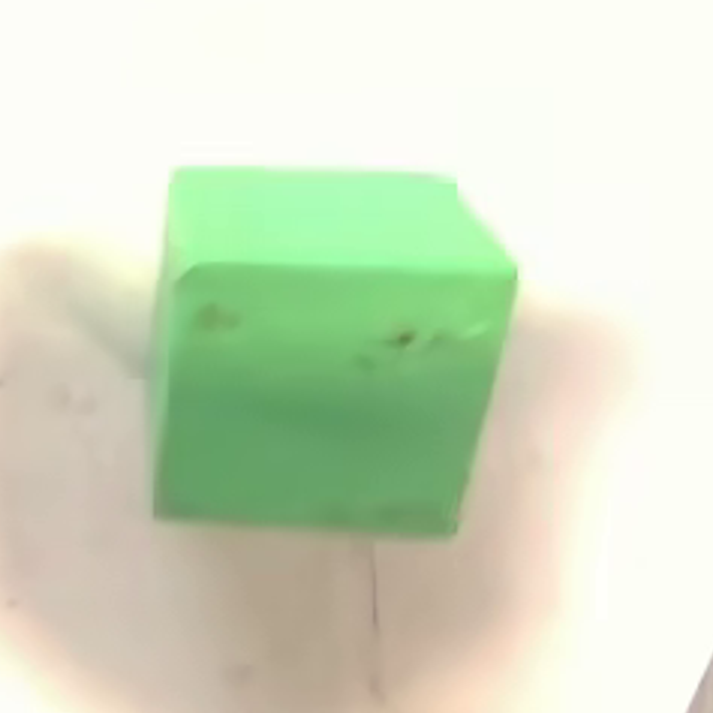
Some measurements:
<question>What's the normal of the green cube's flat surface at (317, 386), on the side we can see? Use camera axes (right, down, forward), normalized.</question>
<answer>(0.14, 0.40, -0.91)</answer>
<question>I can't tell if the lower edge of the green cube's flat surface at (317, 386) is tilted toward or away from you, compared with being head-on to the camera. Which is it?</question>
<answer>away</answer>
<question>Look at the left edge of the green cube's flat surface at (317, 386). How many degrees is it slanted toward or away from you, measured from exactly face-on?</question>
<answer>toward by 7 degrees</answer>
